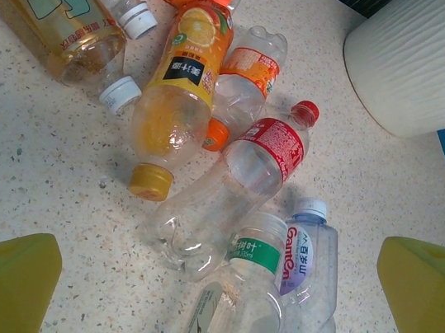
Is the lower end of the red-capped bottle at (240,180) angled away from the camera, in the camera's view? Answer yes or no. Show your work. Ends: lower (164,259); upper (313,103)
Axis, upper to lower (right, down, forward): (-0.60, 0.57, -0.56)
Result: No
